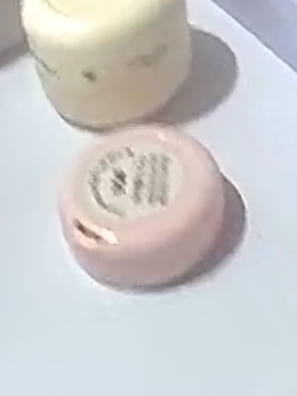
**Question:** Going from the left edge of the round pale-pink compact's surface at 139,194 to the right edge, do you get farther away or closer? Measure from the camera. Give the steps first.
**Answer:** Normal (right, down, forward): x=-0.13, y=-0.59, z=-0.80
Result: Closer.

